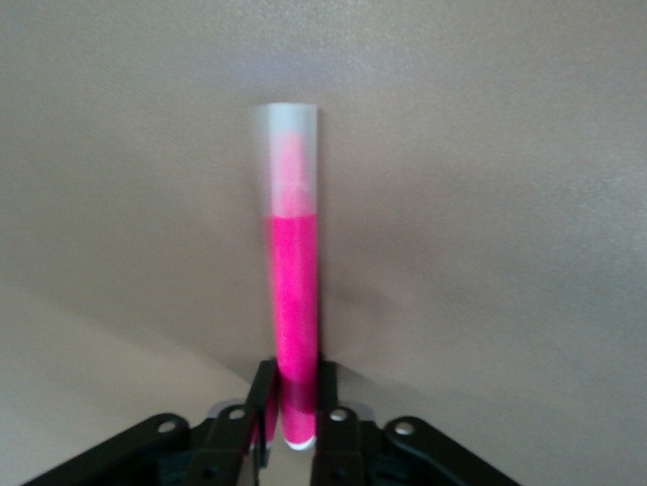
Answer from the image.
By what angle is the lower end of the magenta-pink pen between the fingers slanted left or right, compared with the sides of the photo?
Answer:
2° right
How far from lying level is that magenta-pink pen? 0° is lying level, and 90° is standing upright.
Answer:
3°
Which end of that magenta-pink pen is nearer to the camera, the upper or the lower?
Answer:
the upper end
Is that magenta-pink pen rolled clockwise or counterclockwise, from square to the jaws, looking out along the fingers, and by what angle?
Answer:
0°
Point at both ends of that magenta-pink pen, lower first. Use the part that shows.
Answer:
column 300, row 449 and column 290, row 103
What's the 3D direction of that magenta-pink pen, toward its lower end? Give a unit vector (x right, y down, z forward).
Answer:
(0.01, 0.97, 0.26)
